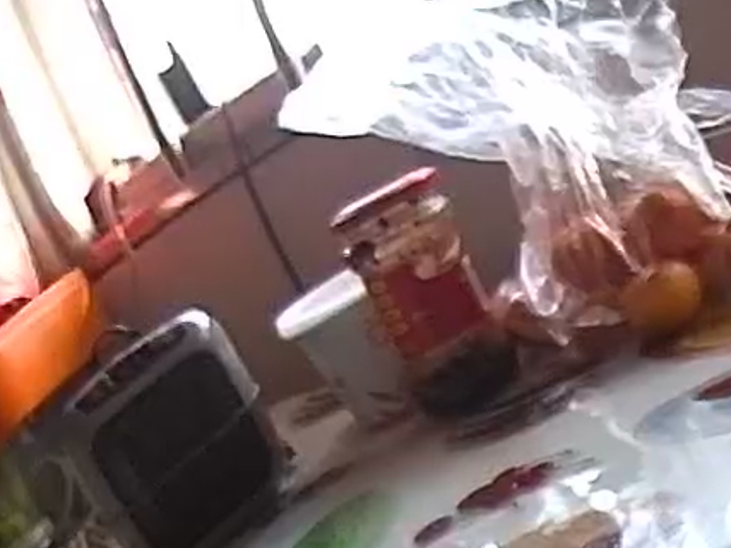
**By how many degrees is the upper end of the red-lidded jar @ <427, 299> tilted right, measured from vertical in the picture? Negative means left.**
-26

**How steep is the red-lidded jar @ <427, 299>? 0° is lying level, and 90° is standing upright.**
88 degrees

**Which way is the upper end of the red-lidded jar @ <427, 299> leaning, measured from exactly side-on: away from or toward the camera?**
toward

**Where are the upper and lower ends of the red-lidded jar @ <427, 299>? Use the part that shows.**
<375, 189> and <482, 409>

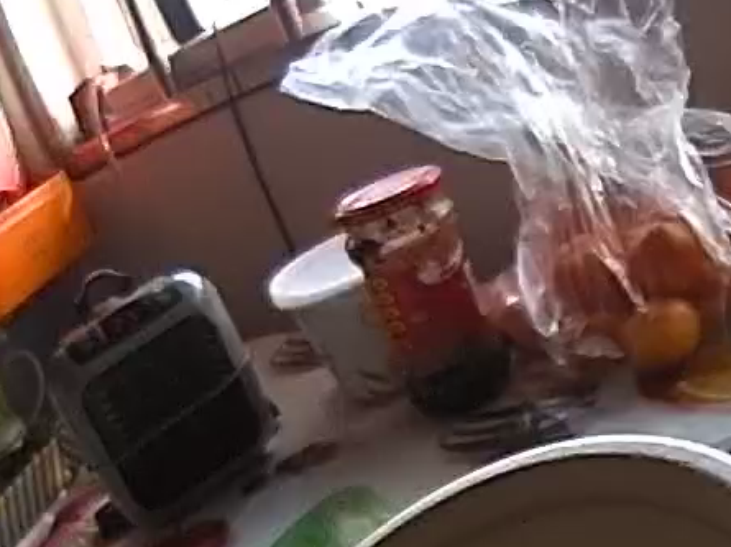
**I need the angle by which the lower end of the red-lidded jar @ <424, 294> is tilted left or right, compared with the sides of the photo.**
20 degrees right

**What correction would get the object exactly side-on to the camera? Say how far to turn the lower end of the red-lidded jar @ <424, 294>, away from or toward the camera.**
turn it 18 degrees toward the camera

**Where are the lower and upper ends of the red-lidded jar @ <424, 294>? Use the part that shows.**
<468, 412> and <382, 176>

